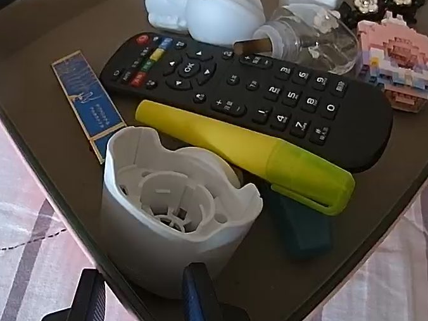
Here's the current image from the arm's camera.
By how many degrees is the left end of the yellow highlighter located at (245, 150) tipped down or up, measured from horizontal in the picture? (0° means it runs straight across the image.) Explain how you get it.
Ends: left (138, 106); right (350, 198)
Result: 23 degrees up
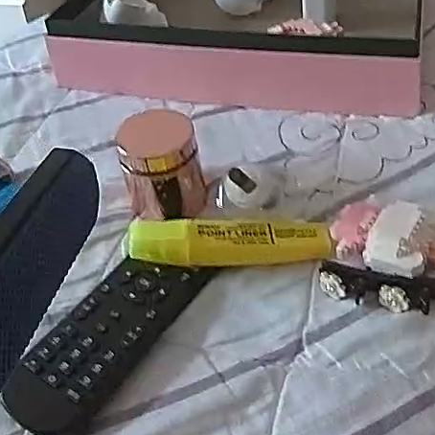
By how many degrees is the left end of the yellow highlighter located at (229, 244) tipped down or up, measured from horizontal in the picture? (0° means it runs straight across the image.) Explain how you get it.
Ends: left (126, 242); right (332, 240)
Result: 1 degree down
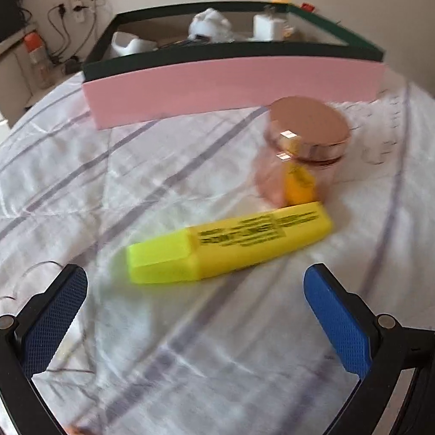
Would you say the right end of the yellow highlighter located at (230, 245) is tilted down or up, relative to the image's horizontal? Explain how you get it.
Ends: right (330, 216); left (128, 268)
Result: Up
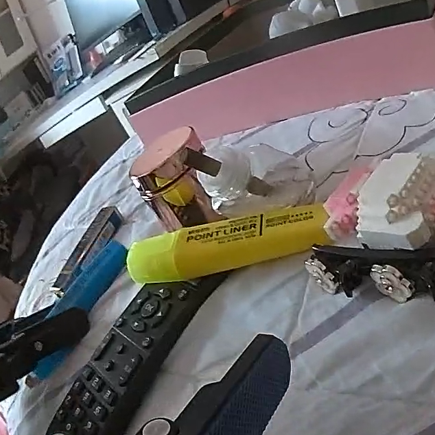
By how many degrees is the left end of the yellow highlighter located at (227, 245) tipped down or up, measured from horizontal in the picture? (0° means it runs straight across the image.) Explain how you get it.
Ends: left (127, 268); right (330, 222)
Result: 13 degrees down
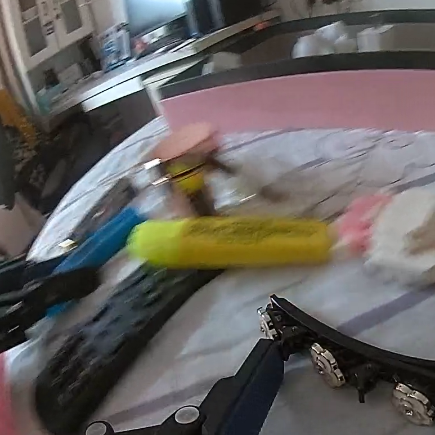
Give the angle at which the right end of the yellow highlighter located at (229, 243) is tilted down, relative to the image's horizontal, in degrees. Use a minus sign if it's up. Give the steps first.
Ends: right (332, 242); left (126, 245)
Result: -1
